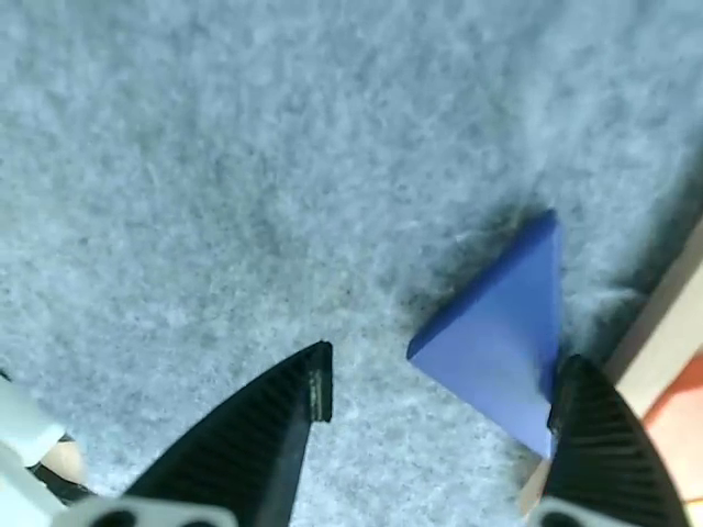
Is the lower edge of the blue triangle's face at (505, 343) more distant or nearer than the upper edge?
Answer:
more distant
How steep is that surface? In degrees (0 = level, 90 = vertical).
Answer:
2 deg
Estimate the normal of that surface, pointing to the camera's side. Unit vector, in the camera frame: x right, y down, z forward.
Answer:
x=-0.22, y=0.48, z=-0.85
